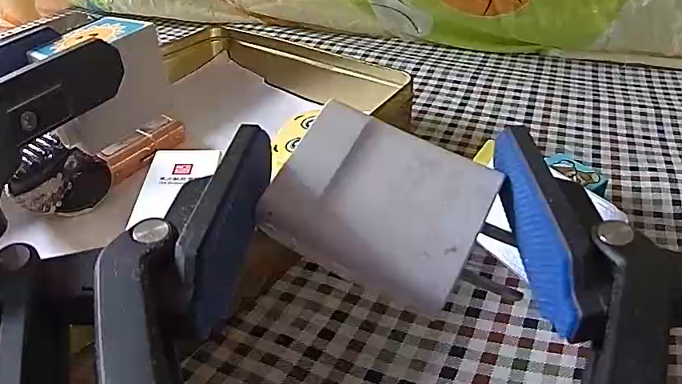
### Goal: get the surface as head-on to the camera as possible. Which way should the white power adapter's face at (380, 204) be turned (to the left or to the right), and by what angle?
0°

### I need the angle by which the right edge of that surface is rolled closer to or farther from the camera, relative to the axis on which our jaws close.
closer by 1°

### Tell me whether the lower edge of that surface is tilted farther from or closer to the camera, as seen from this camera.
closer

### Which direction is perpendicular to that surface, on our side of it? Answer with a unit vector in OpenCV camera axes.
x=-0.07, y=-0.36, z=-0.93

